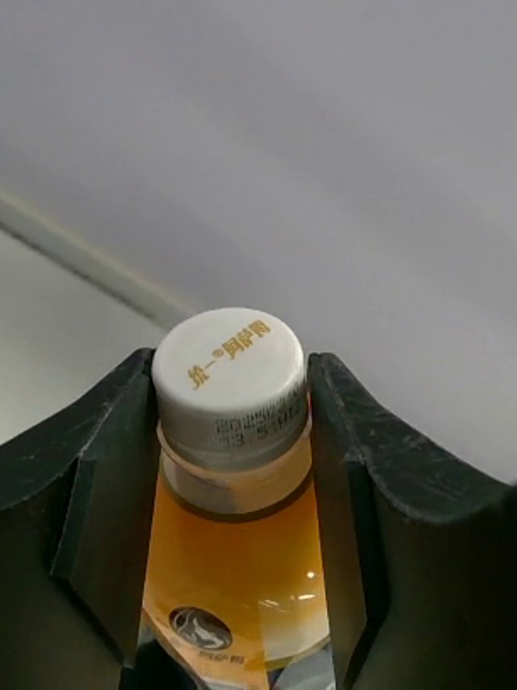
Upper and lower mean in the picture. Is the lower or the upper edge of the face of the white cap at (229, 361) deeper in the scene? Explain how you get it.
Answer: Normal (right, down, forward): [-0.06, -0.70, -0.71]
Result: the upper edge
